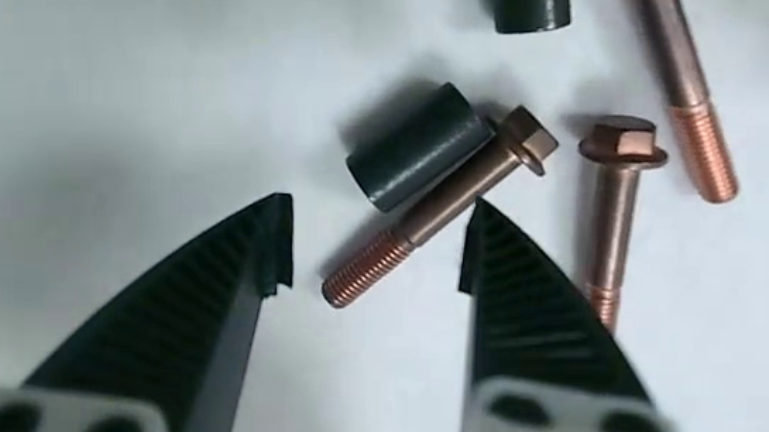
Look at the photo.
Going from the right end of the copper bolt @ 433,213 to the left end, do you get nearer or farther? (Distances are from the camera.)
Farther.

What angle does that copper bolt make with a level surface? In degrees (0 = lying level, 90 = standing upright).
1 degree.

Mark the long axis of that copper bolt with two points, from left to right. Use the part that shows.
328,302 and 540,123

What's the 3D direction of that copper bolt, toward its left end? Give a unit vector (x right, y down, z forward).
[-0.74, 0.64, 0.20]

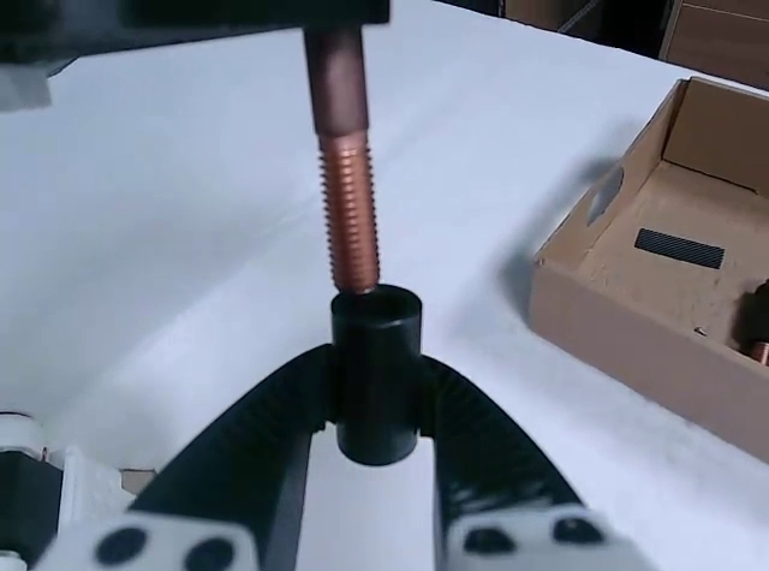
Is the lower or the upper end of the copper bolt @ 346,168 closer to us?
Upper.

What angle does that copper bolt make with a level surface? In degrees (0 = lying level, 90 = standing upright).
70 degrees.

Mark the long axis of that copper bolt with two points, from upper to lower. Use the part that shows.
333,29 and 358,292

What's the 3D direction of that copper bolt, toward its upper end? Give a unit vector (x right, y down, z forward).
[-0.05, -0.83, -0.55]

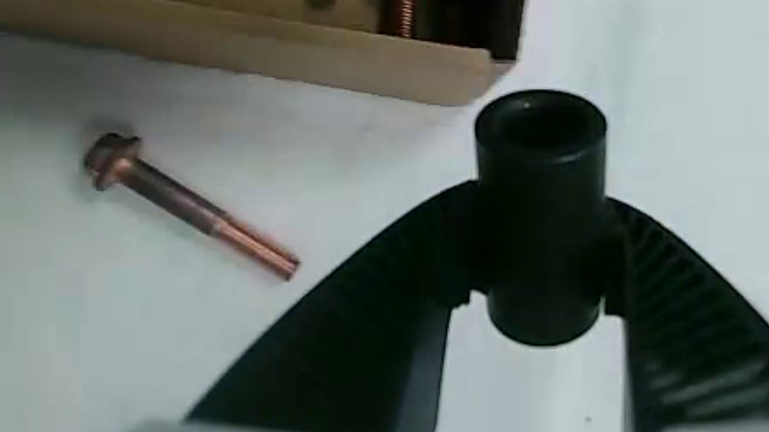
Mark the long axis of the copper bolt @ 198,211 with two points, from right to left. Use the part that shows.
296,270 and 91,148

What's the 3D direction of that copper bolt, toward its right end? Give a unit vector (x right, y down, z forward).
[0.84, 0.54, 0.03]

